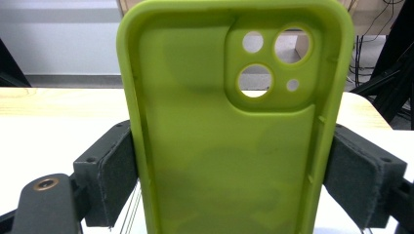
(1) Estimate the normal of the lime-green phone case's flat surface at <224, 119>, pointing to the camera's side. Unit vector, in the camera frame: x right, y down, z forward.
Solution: [-0.02, 0.31, -0.95]
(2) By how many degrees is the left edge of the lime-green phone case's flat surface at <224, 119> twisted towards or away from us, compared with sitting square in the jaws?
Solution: Away by 1°.
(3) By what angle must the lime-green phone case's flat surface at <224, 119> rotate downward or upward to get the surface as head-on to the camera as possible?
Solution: Turn it up by 19°.
